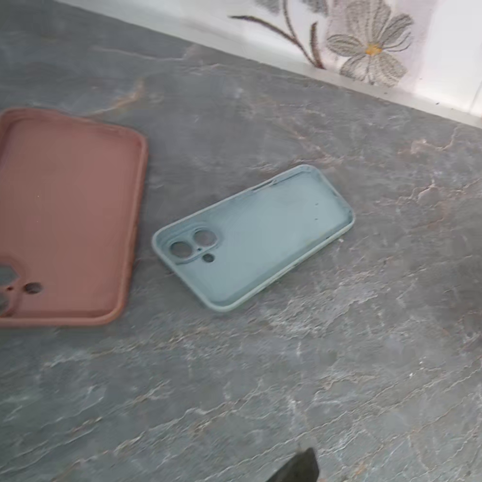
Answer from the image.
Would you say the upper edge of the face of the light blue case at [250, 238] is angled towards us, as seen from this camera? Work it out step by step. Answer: Normal (right, down, forward): (-0.02, -0.44, -0.90)
Result: No
